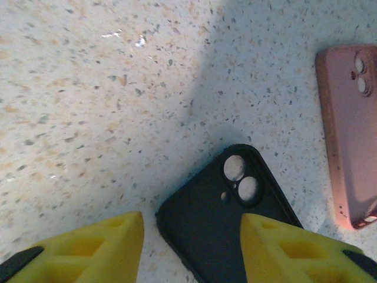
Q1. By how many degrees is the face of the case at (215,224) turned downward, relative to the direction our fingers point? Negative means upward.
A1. -29

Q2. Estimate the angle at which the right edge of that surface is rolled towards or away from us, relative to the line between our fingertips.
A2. 24° away.

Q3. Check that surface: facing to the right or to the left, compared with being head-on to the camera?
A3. Right.

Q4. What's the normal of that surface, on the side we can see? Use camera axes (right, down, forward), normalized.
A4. x=0.39, y=-0.03, z=-0.92

